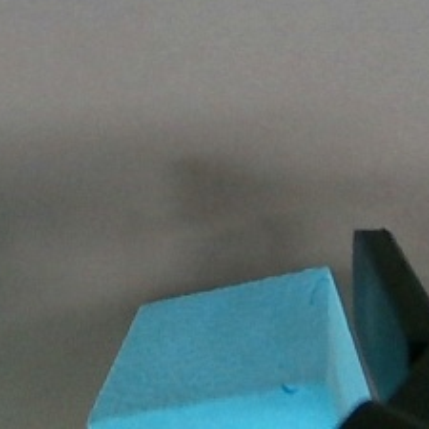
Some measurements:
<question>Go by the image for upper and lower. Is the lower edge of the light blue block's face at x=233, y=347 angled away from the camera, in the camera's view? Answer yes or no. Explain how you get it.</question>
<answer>Normal (right, down, forward): x=-0.25, y=-0.93, z=-0.25
Result: No</answer>
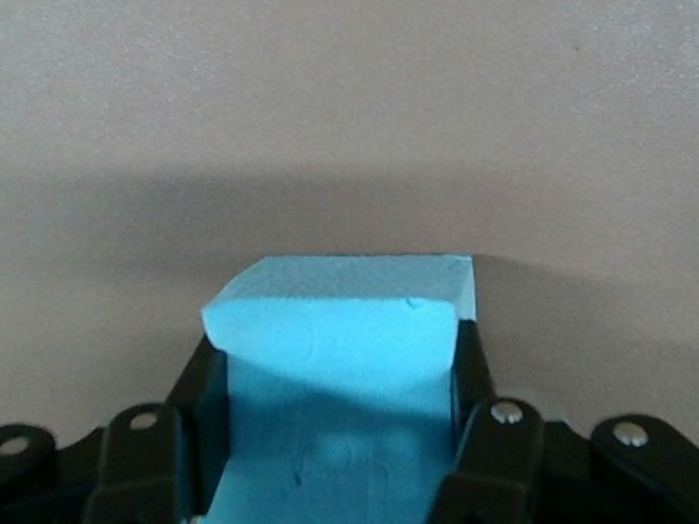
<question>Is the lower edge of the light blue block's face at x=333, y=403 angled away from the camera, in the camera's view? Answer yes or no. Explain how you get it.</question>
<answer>Normal (right, down, forward): x=-0.19, y=0.21, z=-0.96
Result: Yes</answer>
